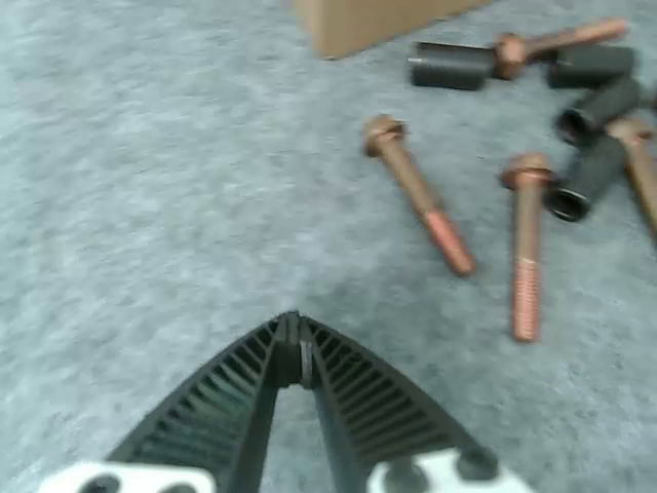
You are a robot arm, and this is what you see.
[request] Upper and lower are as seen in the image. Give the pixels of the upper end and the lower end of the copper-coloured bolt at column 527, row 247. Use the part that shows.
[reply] column 528, row 153 and column 525, row 341
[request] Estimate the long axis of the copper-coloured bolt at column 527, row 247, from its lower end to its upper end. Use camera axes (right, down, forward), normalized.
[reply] [0.15, -0.93, 0.32]
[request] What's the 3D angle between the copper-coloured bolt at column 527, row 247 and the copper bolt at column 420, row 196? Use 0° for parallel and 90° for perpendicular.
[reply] 36°
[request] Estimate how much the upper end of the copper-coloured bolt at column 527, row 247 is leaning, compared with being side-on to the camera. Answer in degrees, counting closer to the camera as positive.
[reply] -22
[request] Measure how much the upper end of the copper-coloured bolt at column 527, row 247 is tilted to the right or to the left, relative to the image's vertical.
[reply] 1° right
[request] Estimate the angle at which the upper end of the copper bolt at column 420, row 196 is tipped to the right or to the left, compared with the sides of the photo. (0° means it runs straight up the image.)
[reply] 33° left
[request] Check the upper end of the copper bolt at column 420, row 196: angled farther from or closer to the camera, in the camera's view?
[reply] farther
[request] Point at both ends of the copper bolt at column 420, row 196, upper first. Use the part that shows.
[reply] column 371, row 119 and column 470, row 273
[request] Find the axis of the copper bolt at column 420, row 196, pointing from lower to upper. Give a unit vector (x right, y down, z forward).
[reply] [-0.45, -0.84, 0.30]
